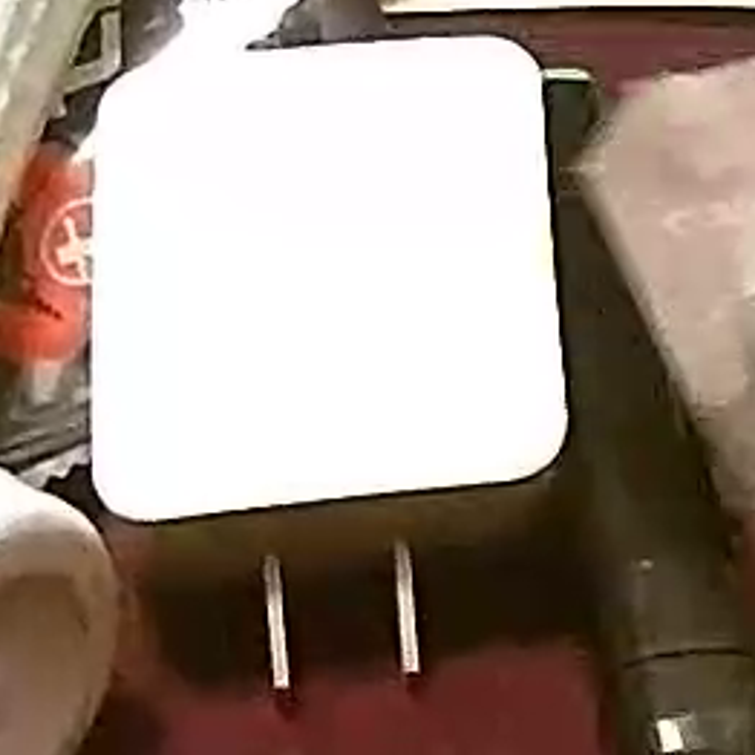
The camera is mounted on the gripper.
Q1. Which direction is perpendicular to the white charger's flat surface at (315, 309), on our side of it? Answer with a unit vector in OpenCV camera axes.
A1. (0.01, -0.40, -0.92)

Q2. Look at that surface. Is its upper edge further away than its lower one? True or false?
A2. True.

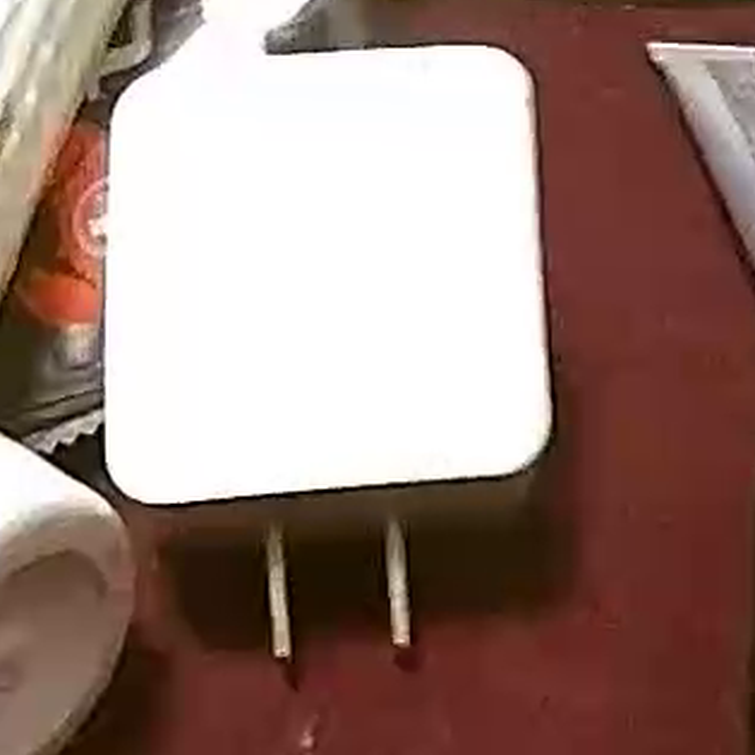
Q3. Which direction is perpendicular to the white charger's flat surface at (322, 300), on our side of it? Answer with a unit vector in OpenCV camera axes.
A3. (-0.01, -0.31, -0.95)

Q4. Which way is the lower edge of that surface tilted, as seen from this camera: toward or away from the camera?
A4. Toward.

